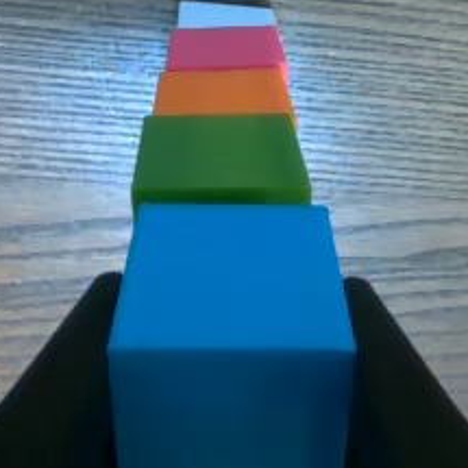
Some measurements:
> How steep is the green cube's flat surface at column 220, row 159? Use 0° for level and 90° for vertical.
84°.
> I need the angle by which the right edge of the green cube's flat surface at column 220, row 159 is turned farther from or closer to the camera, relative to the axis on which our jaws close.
Closer by 3°.
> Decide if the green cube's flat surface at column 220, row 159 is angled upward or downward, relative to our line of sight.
Up.
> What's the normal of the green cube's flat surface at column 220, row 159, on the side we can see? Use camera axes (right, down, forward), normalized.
x=-0.03, y=-0.78, z=-0.63
